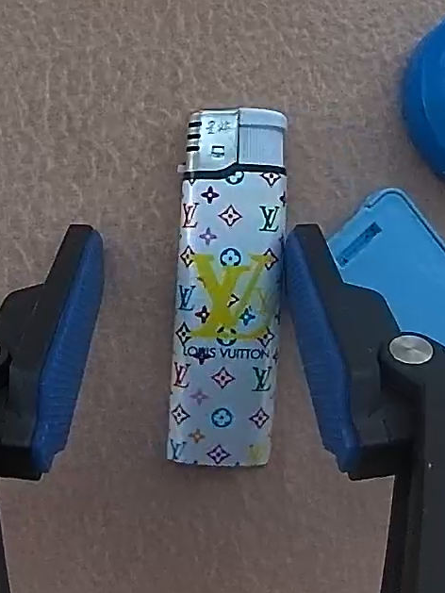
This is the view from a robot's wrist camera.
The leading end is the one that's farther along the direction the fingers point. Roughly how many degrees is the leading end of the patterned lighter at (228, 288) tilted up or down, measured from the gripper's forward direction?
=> 61 degrees up
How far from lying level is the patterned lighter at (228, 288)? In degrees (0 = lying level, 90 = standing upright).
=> 5 degrees
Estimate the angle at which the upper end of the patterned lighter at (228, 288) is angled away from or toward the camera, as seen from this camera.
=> 6 degrees toward the camera
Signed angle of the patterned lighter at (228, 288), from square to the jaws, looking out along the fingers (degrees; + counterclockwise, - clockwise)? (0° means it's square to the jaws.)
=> -4
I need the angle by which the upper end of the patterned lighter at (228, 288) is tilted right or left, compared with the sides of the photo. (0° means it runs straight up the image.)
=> 4 degrees right
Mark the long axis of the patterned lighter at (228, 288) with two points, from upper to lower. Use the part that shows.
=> (240, 107) and (214, 466)
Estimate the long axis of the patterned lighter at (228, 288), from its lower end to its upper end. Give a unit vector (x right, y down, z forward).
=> (0.07, -0.99, -0.12)
